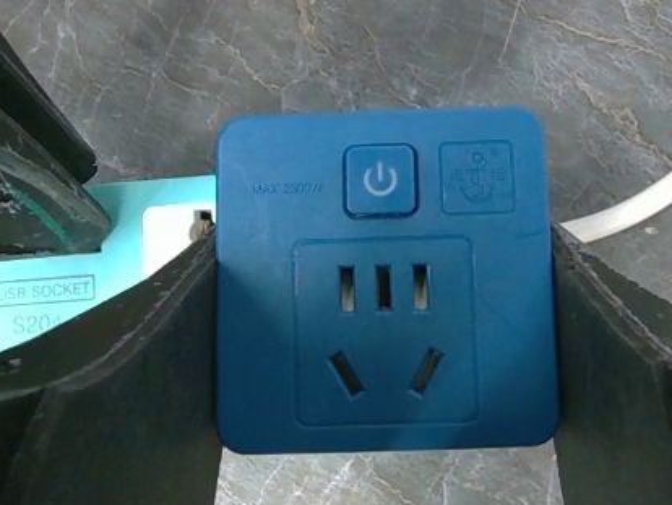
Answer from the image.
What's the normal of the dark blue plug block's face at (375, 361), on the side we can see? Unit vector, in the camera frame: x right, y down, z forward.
[-0.10, 0.02, -0.99]

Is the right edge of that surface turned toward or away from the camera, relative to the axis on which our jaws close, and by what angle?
1 degree toward

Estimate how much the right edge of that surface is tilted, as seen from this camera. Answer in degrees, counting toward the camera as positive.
3

